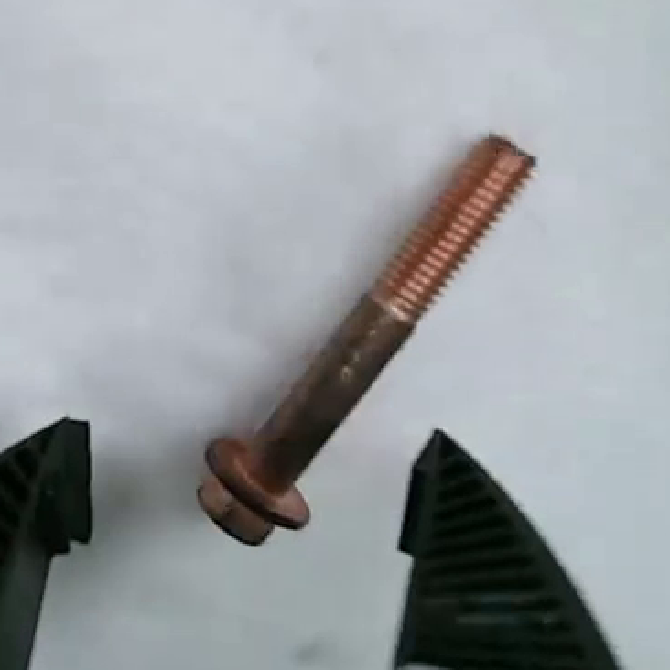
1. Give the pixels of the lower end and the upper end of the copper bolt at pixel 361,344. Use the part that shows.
220,528 and 515,144
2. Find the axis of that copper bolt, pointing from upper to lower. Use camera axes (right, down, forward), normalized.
[-0.59, 0.80, 0.06]
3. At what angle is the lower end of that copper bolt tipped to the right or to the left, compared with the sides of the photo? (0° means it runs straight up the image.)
37° to the left
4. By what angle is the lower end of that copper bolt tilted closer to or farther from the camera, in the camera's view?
3° farther from the camera
